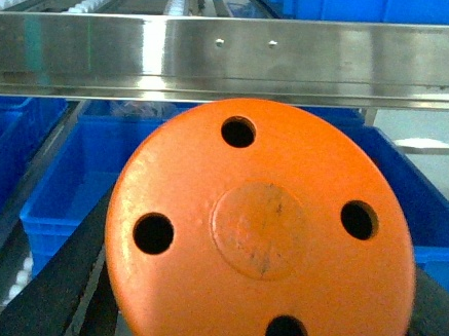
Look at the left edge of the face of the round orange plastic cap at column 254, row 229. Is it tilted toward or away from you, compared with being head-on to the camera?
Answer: Toward me
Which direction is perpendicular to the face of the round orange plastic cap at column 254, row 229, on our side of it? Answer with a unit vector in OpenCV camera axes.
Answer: (0.13, -0.09, -0.99)
